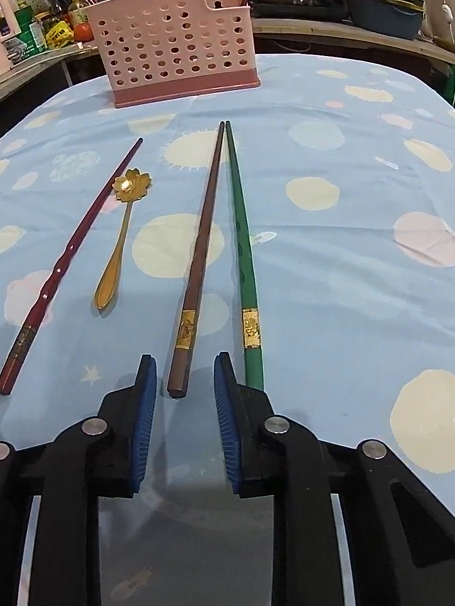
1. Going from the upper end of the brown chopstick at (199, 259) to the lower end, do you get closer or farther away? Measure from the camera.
closer
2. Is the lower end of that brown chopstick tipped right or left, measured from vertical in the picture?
left
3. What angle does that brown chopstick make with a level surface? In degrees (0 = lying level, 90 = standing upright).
1 deg
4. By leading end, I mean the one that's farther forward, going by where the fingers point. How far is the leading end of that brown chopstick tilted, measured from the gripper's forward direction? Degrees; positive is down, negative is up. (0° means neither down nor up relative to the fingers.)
-38
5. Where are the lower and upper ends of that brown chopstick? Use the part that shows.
(175, 398) and (222, 121)
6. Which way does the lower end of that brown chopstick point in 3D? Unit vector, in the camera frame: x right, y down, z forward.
[-0.08, 0.82, -0.56]
